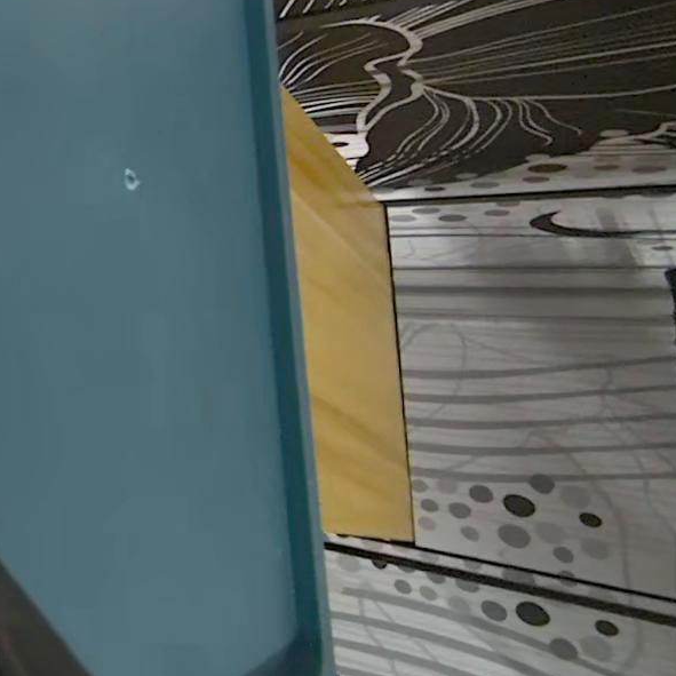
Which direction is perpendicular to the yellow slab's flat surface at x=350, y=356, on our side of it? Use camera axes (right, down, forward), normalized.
[0.98, -0.01, -0.22]

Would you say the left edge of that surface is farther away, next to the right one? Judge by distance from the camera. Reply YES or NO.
NO

